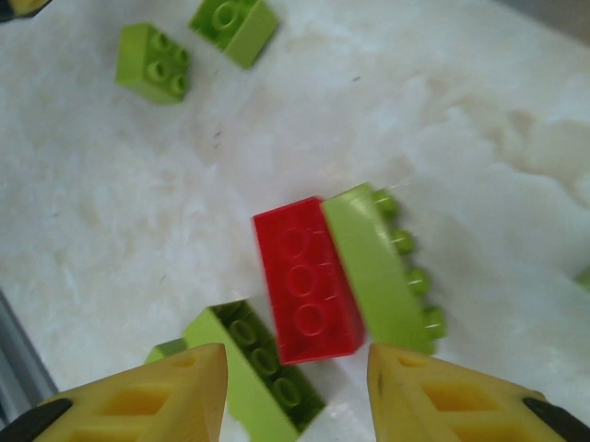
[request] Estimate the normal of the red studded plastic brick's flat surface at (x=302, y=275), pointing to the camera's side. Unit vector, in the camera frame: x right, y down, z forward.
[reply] x=-0.36, y=-0.09, z=-0.93
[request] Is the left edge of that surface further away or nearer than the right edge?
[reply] Further away
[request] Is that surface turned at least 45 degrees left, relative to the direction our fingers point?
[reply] No
